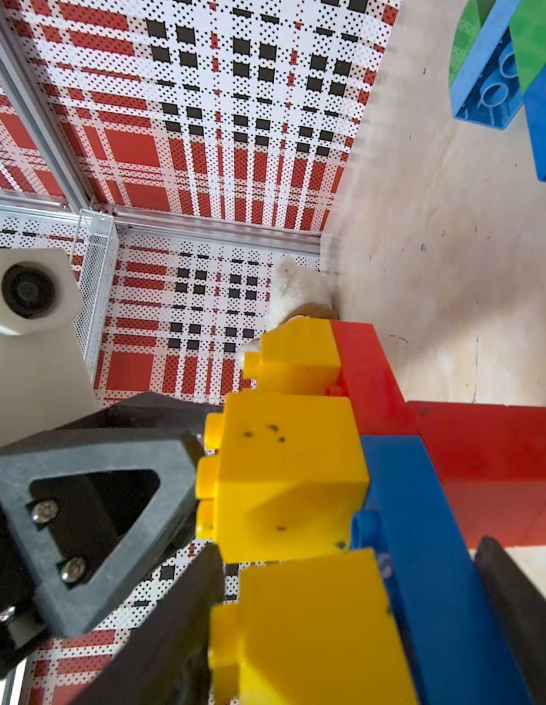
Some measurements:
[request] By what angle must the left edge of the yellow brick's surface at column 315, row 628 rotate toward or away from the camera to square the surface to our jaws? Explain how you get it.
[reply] Normal (right, down, forward): x=0.01, y=-0.84, z=-0.55
Line between the fingertips: x=0.98, y=0.01, z=-0.17
Result: Turn it away from the camera by 6°
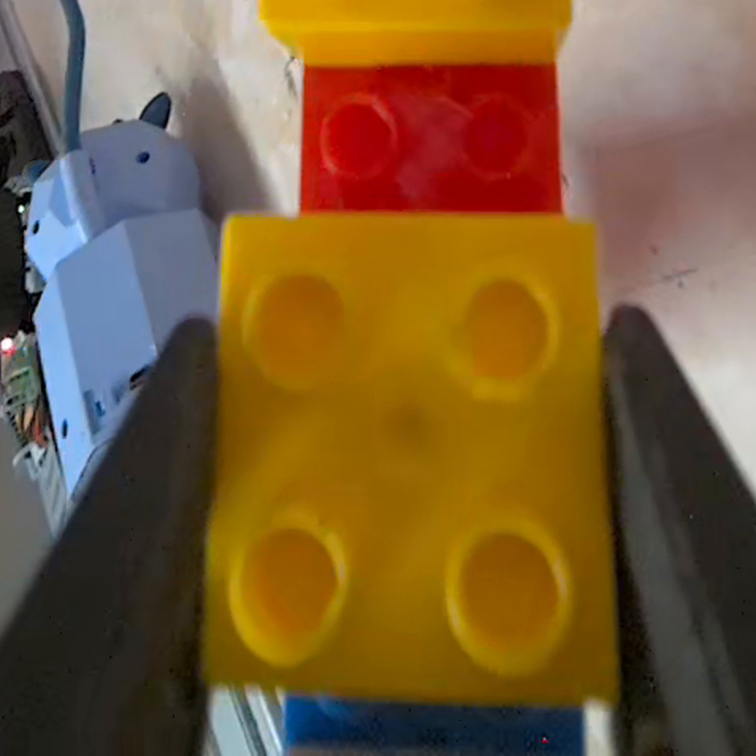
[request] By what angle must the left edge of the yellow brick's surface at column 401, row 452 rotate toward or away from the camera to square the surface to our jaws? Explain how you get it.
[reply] Normal (right, down, forward): x=-0.06, y=0.08, z=-0.99
Line between the fingertips: x=1.00, y=0.01, z=0.00
Result: Turn it toward the camera by 3°
